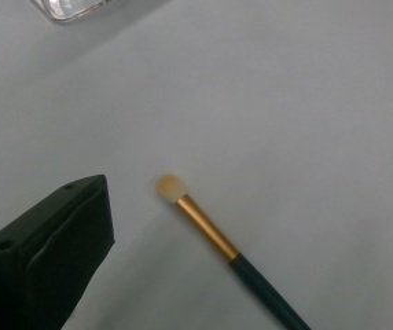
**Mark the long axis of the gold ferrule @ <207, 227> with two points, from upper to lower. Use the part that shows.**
<180, 197> and <234, 257>

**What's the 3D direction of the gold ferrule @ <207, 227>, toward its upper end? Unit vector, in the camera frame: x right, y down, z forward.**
(-0.67, -0.73, 0.13)

